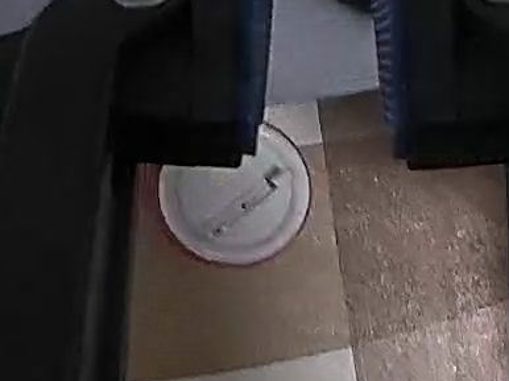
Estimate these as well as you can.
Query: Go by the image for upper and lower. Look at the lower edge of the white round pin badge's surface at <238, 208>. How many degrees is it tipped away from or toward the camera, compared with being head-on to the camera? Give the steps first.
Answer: Normal (right, down, forward): x=0.36, y=0.02, z=-0.93
Result: Away from the camera by 3°
